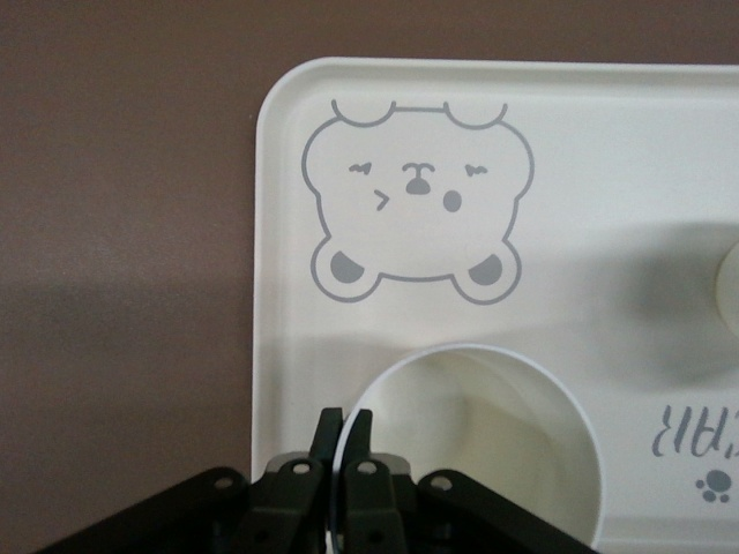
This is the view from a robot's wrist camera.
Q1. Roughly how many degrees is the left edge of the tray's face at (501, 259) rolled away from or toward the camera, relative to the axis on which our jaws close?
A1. 0°.

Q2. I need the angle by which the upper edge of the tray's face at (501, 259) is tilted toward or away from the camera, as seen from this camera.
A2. Away from the camera by 2°.

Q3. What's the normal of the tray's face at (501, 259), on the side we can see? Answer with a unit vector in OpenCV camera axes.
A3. (0.00, 0.00, -1.00)

